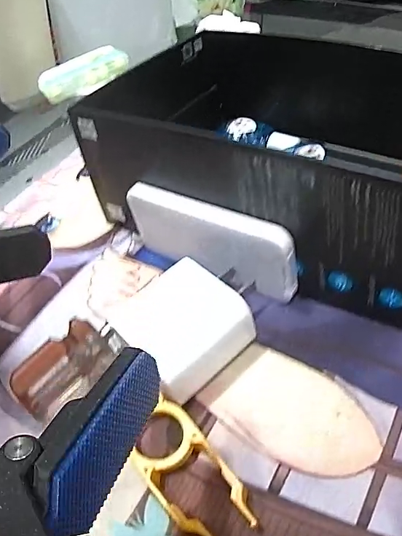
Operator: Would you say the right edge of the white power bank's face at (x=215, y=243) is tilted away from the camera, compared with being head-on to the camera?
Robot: no
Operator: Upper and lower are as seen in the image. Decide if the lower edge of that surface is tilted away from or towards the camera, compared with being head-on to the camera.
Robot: away from the camera
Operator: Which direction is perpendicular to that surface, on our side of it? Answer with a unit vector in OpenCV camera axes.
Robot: x=-0.58, y=0.65, z=-0.50
